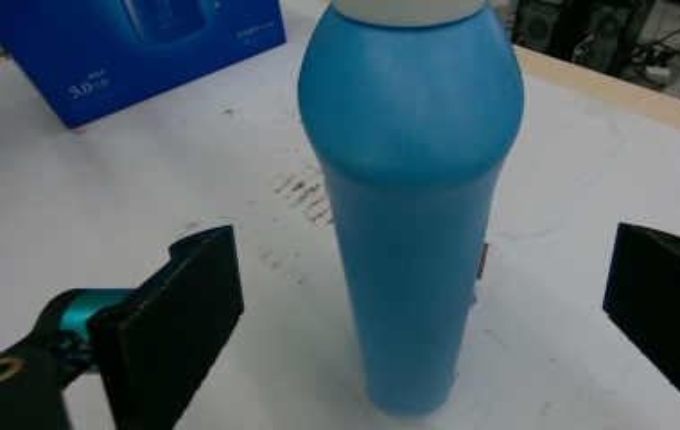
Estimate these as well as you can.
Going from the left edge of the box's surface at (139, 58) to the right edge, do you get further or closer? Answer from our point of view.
Further.
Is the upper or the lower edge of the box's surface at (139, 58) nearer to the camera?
Upper.
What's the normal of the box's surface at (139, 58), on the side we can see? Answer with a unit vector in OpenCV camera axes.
x=0.56, y=0.46, z=-0.69
